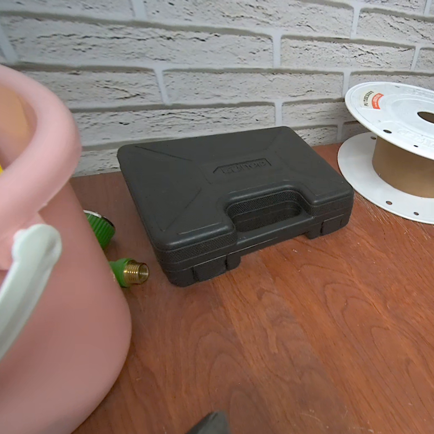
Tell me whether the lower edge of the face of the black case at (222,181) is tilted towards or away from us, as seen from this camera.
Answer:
Towards us
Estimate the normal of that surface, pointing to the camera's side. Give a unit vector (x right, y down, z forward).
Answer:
x=-0.16, y=-0.74, z=-0.65
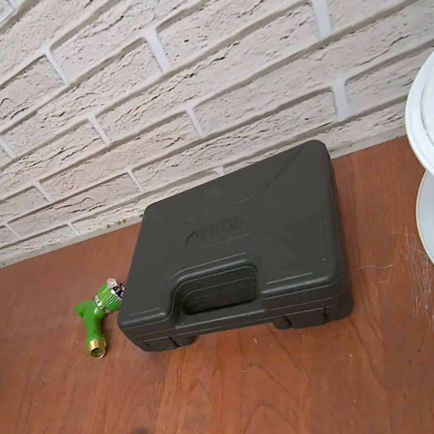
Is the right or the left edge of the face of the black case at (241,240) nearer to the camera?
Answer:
The right edge
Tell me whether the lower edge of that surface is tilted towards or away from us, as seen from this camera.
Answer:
Towards us
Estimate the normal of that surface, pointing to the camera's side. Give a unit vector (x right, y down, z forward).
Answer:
x=-0.45, y=-0.66, z=-0.60
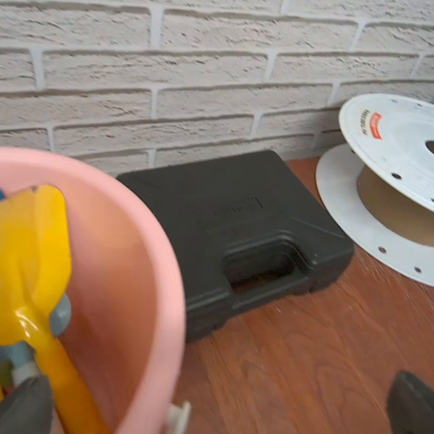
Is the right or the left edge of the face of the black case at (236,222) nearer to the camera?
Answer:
The left edge
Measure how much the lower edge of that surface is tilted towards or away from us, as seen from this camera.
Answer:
Towards us by 42 degrees
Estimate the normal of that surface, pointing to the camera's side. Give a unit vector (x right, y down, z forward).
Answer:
x=0.12, y=-0.66, z=-0.74
